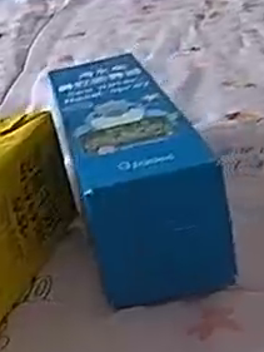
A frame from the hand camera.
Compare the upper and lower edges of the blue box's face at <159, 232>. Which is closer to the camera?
Upper
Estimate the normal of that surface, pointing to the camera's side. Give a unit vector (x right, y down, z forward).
(0.13, 0.32, -0.94)
